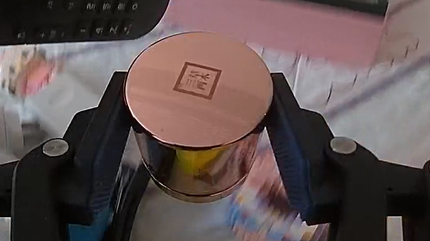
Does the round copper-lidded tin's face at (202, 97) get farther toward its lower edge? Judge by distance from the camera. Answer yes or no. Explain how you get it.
Normal (right, down, forward): [0.00, -0.45, -0.89]
Result: No

